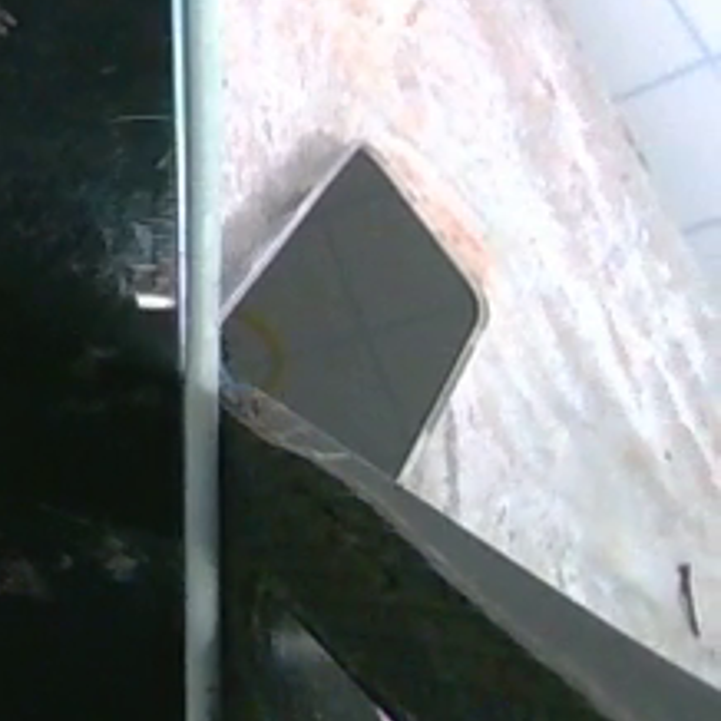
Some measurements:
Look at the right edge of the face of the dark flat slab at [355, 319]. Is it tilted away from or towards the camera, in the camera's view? Away.
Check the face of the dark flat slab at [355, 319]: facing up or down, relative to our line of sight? Up.
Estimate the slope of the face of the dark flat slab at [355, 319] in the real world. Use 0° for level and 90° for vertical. 2°.
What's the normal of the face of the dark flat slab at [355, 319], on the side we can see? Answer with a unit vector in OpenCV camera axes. [0.80, -0.32, -0.50]
